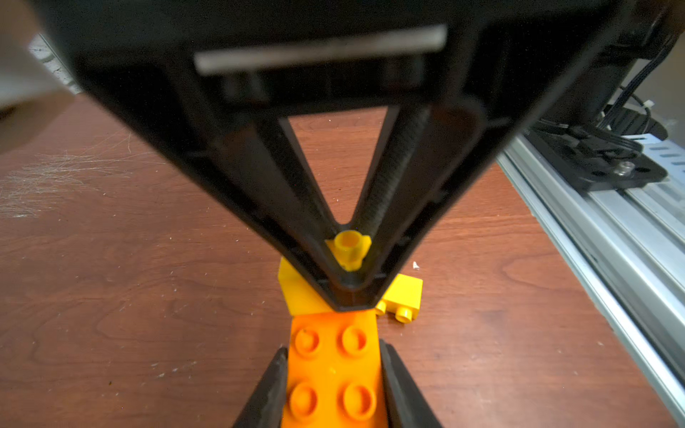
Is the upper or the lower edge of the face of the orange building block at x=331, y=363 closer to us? the lower edge
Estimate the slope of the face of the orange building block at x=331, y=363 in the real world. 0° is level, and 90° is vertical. 1 degree
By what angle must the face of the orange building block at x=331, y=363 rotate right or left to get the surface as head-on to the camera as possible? turn it right by 6 degrees
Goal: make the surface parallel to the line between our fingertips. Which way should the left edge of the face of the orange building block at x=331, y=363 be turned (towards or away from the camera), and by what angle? turn it towards the camera by 4 degrees
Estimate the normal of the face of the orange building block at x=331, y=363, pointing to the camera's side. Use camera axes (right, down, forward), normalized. [-0.06, -0.68, -0.73]
